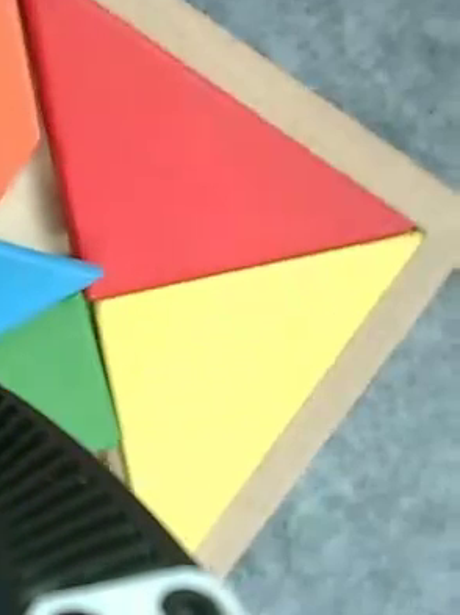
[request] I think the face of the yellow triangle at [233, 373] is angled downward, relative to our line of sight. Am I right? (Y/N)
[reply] Y
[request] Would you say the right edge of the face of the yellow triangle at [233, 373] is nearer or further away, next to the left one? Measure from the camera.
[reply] further away
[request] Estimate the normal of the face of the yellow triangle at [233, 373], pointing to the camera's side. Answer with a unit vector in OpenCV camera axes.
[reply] [0.37, 0.26, -0.89]
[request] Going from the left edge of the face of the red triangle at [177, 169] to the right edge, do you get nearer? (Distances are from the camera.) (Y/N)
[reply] N
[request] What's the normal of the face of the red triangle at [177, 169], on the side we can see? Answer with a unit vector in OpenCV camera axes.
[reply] [0.36, 0.23, -0.90]
